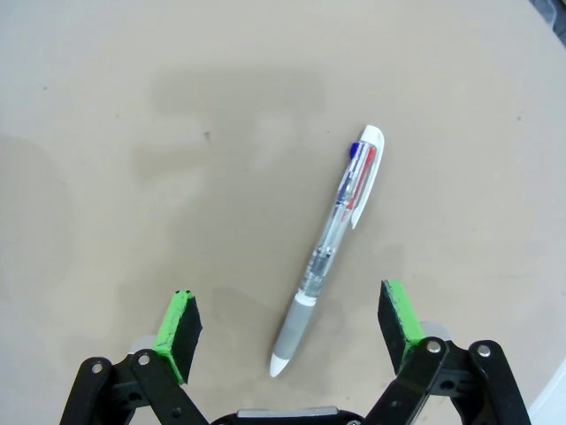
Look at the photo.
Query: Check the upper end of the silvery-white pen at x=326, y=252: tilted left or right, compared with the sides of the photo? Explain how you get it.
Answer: Ends: upper x=378, y=128; lower x=270, y=375
Result: right
